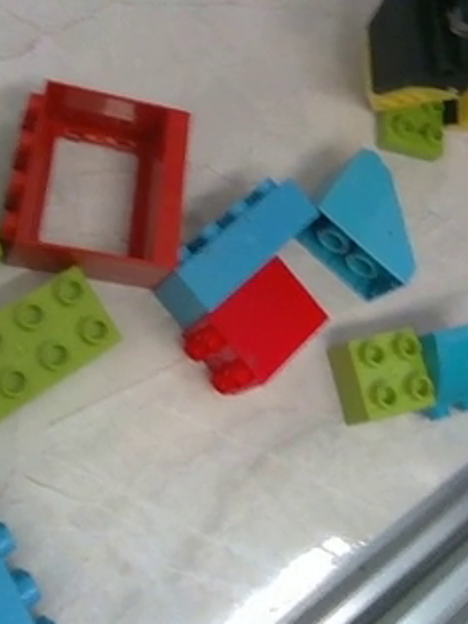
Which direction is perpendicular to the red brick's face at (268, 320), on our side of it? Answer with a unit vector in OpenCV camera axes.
(0.36, -0.20, -0.91)

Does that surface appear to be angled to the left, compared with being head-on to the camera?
No.

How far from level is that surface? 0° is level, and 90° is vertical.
1 deg.

